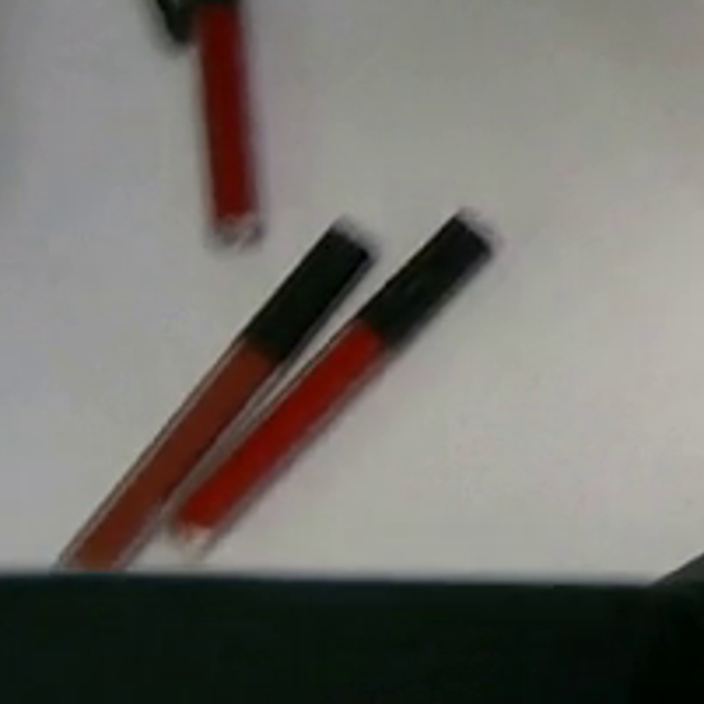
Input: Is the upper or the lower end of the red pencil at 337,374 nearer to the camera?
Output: upper
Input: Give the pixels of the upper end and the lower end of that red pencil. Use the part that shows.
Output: 480,227 and 177,537
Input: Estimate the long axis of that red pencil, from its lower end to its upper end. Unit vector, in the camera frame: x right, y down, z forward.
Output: (0.65, -0.74, -0.15)
